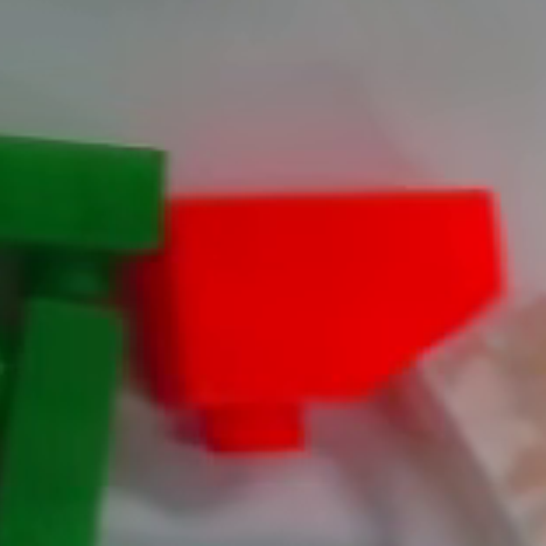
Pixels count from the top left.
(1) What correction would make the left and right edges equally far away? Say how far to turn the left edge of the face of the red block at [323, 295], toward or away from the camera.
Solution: Turn it 16 degrees away from the camera.
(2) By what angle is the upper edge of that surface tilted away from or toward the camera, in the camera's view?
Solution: 4 degrees away.
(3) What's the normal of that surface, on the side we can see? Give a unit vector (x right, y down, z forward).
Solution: [0.26, -0.07, -0.96]
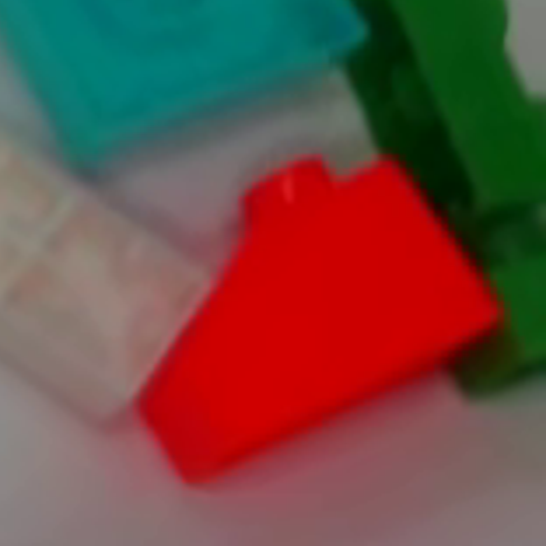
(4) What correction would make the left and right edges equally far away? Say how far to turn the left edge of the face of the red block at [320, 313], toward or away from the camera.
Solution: Turn it 18 degrees away from the camera.
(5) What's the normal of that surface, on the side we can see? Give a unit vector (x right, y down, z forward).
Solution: [0.28, -0.33, -0.90]
